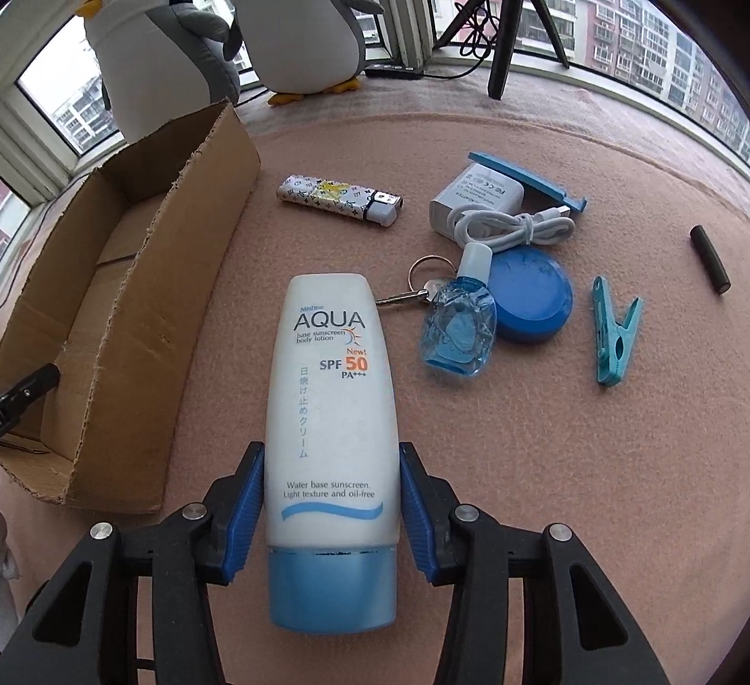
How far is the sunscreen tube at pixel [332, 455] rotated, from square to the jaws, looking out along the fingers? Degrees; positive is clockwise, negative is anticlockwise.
1
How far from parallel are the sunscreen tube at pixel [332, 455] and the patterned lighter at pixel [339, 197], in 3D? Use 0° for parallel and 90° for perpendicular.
56 deg
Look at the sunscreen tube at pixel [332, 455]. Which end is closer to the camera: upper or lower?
Lower
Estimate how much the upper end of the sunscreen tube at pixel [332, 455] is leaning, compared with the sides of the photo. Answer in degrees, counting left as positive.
-1
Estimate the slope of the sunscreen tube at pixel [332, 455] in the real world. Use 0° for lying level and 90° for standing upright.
6 deg
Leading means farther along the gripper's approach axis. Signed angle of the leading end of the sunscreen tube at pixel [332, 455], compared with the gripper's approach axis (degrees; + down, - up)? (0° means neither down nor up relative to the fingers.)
-48
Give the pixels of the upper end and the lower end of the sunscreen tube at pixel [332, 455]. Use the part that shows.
[333, 273] and [329, 634]
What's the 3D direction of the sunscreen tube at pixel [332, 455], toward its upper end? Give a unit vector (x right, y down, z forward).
x=-0.05, y=-0.86, z=0.51
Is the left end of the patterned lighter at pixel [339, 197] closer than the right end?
No
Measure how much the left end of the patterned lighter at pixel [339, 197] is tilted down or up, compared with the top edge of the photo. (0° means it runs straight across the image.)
Up by 14 deg
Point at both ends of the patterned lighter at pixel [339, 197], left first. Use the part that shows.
[278, 184] and [398, 214]
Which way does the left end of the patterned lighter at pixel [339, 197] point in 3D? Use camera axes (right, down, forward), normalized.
x=-0.85, y=-0.43, z=0.29
